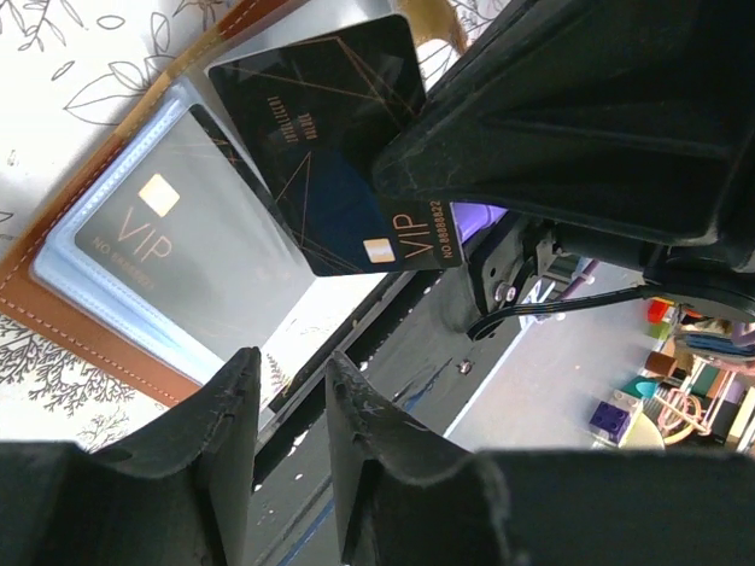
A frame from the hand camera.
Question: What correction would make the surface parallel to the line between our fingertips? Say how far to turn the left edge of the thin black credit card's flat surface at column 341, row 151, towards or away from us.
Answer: turn it 13 degrees towards us

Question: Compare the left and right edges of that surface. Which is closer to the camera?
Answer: the right edge

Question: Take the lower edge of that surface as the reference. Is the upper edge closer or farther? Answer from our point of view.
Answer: closer

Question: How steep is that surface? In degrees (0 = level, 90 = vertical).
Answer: 59 degrees

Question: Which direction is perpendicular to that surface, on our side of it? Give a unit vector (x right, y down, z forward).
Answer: x=-0.13, y=0.72, z=-0.68

